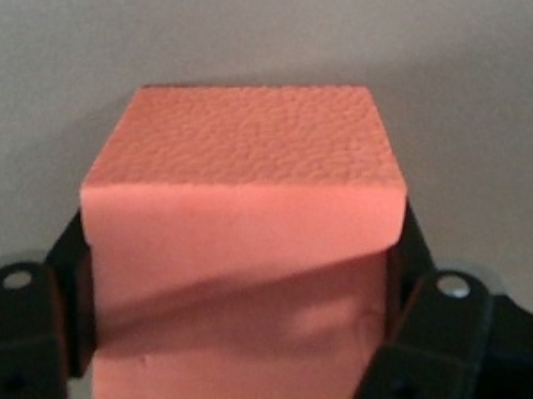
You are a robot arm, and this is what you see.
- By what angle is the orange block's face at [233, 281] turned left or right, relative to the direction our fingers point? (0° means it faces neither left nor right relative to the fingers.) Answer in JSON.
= {"direction": "right", "degrees": 3}
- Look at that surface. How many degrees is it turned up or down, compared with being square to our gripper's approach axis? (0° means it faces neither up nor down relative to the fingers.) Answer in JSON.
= {"direction": "down", "degrees": 6}
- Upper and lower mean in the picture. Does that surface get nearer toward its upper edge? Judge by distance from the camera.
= yes
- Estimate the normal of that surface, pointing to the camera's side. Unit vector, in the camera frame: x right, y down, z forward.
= [0.01, 0.47, -0.88]
